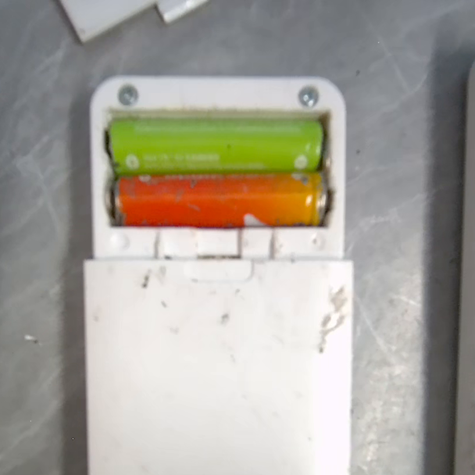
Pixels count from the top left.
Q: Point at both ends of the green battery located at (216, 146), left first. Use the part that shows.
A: (108, 147) and (323, 144)
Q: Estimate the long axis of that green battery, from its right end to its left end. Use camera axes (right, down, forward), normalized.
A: x=-0.99, y=0.02, z=-0.11
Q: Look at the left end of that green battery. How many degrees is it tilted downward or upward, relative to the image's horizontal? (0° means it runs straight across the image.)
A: 1 deg downward
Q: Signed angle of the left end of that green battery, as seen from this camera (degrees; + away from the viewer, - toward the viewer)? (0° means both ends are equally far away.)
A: -4
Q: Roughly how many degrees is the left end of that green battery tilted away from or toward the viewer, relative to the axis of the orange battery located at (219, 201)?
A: 1 deg toward the viewer
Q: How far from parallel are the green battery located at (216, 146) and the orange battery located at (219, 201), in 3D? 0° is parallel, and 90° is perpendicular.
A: 1 deg
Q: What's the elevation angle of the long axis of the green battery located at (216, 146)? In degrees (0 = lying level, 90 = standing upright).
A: 0 deg
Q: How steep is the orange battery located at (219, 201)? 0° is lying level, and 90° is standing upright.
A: 1 deg
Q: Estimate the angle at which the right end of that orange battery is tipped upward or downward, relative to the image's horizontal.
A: 1 deg upward
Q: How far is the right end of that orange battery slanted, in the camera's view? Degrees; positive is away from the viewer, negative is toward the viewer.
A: 3
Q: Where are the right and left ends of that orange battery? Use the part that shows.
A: (326, 200) and (111, 203)
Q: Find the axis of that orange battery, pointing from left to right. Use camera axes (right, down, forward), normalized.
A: x=1.00, y=-0.01, z=0.10
